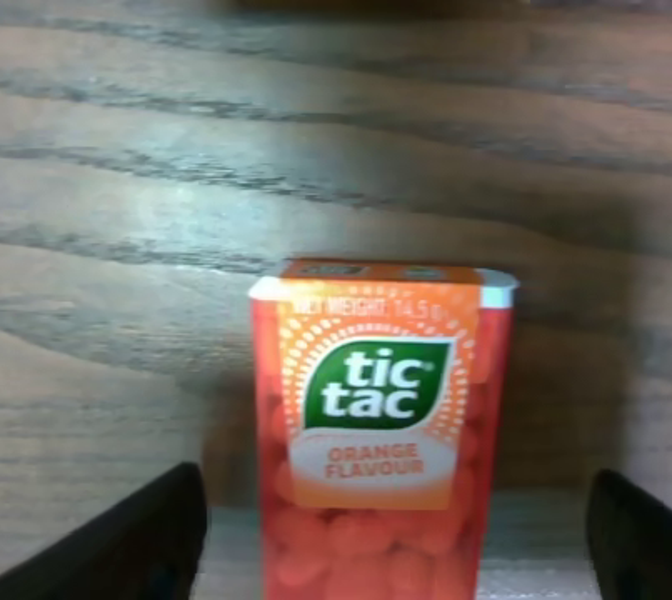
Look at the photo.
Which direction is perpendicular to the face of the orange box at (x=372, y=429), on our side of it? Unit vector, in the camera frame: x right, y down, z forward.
(-0.06, 0.23, -0.97)
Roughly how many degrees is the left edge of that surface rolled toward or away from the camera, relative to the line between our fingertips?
3 degrees toward
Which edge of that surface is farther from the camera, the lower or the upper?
Lower
